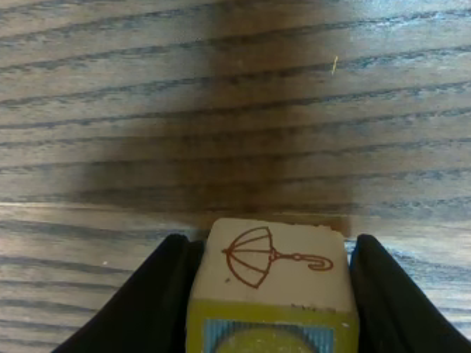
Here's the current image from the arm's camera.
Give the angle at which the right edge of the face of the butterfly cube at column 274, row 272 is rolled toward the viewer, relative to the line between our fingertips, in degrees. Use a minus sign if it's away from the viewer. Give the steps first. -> Normal (right, down, forward): (0.05, -0.89, -0.44)
Line between the fingertips: (1.00, 0.01, -0.05)
Result: -3
